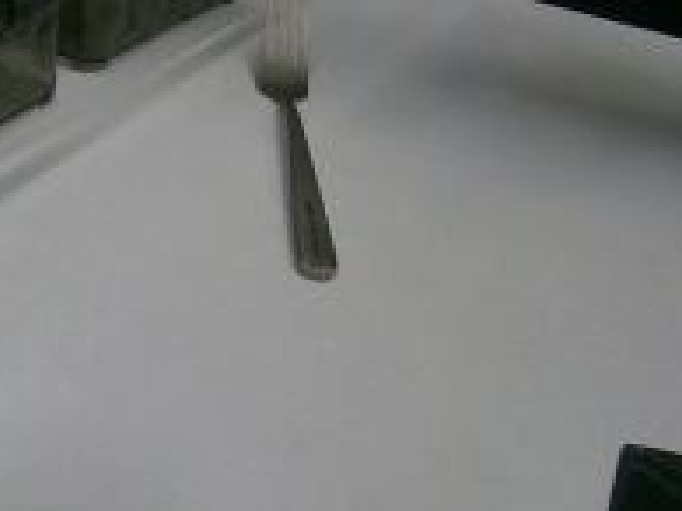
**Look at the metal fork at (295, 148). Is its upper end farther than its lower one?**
Yes

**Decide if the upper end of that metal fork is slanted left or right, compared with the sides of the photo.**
Left

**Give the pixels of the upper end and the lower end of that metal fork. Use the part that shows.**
(270, 2) and (318, 280)

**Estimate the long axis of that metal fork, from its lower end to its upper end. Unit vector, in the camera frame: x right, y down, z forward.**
[-0.13, -0.56, 0.82]

